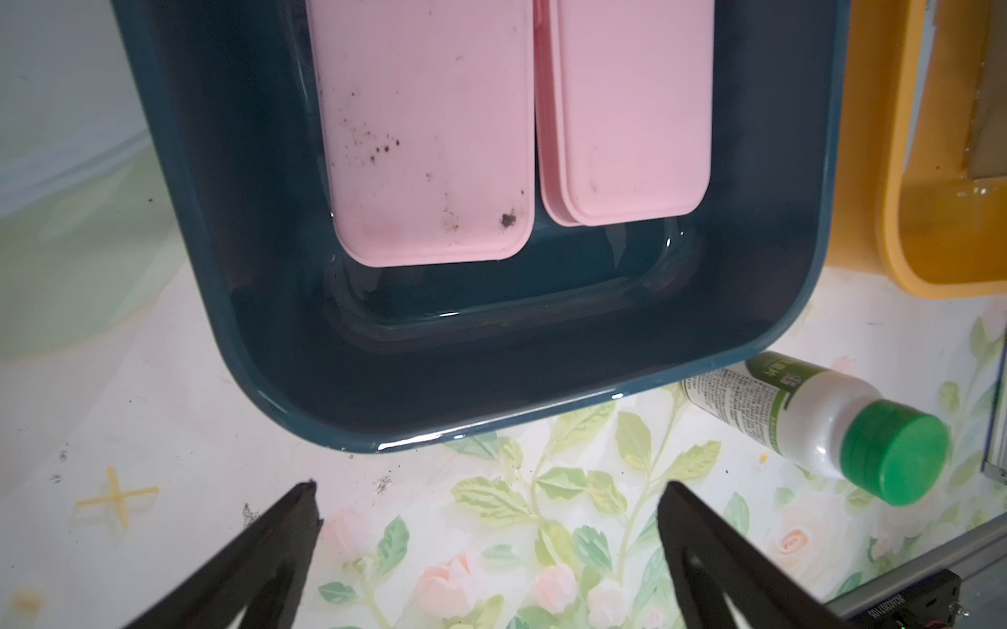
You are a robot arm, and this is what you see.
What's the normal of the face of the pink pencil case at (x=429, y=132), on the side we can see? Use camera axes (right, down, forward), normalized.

[0.25, 0.21, -0.94]

